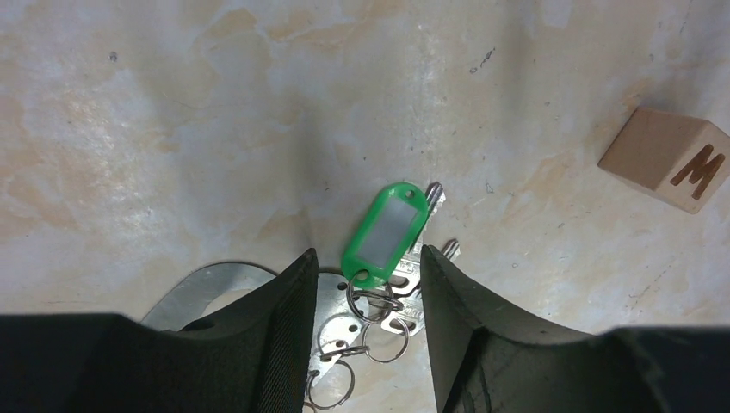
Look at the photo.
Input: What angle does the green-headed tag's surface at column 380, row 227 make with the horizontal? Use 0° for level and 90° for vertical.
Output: 5 degrees.
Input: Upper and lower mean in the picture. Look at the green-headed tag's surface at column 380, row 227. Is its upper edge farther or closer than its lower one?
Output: Closer.
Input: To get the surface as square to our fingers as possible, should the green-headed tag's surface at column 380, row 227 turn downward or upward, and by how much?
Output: Turn it 30 degrees down.
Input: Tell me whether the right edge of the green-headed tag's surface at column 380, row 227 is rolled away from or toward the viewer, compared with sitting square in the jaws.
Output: Away.
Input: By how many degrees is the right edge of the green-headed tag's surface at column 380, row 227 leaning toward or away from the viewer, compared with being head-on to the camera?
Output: 13 degrees away.
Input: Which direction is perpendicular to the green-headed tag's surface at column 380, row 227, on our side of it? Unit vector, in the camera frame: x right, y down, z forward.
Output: [0.17, 0.34, -0.93]
